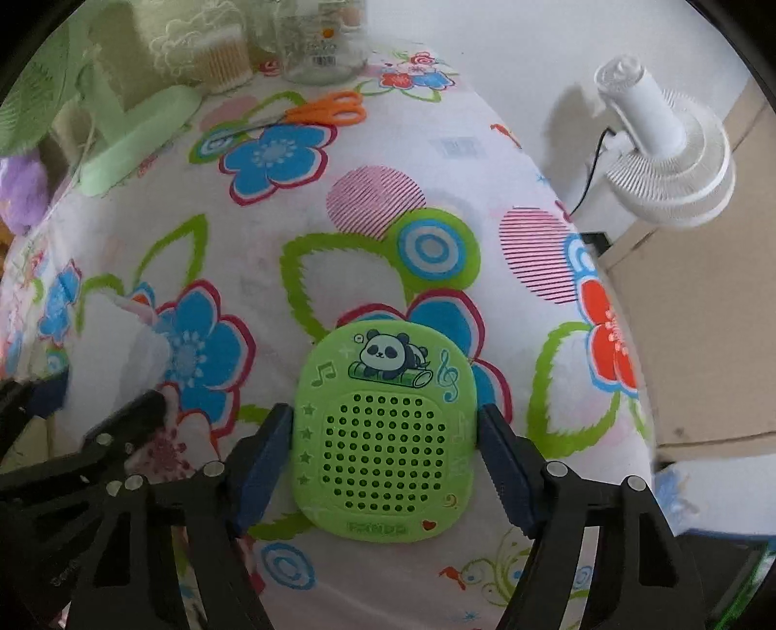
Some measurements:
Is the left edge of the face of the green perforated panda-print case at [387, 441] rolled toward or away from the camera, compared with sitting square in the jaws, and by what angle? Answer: 1 degree toward the camera
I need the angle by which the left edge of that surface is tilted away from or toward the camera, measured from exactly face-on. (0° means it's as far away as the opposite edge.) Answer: 2 degrees toward the camera
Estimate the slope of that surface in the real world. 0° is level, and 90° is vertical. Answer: 0 degrees
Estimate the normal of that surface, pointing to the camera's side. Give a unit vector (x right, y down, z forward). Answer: x=0.03, y=-0.35, z=-0.94
